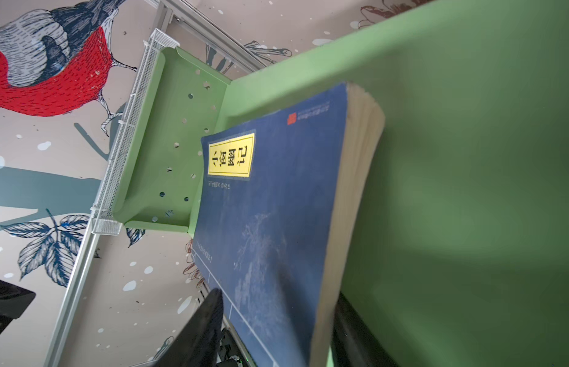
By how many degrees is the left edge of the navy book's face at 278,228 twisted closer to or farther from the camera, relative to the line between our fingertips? farther from the camera by 55°
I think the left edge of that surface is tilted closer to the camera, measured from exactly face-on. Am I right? no
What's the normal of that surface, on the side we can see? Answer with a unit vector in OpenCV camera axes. (-0.78, -0.17, -0.60)
